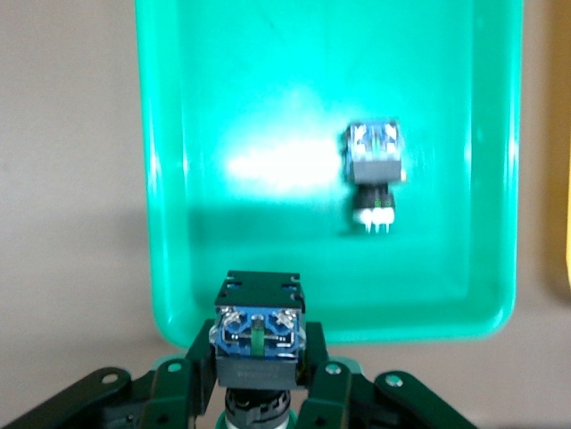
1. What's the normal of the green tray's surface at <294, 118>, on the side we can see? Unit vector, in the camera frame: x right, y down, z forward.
(0.02, 0.07, -1.00)
